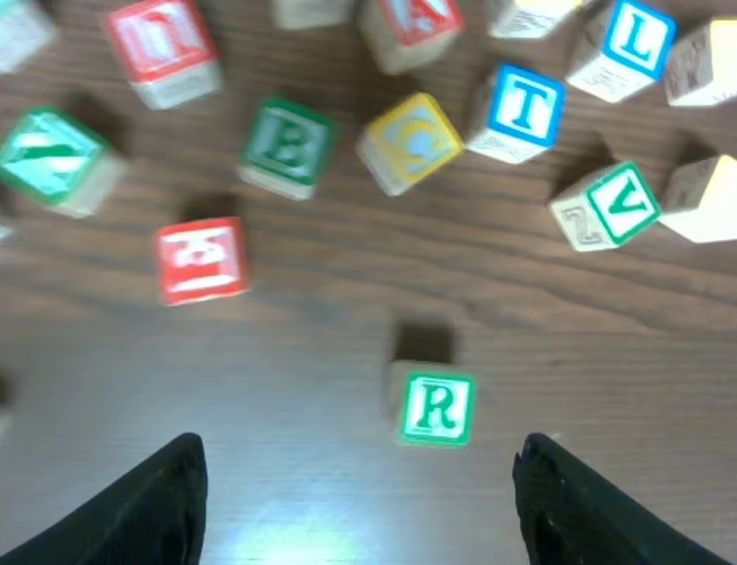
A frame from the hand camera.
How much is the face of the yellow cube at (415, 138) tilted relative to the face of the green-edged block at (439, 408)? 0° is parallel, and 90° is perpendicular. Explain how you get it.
Normal (right, down, forward): x=0.16, y=0.00, z=-0.99
Other normal: x=0.20, y=0.00, z=-0.98
Result: 2°
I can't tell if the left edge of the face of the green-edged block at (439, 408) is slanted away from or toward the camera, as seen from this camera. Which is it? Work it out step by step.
Normal (right, down, forward): x=0.20, y=0.00, z=-0.98
Result: toward
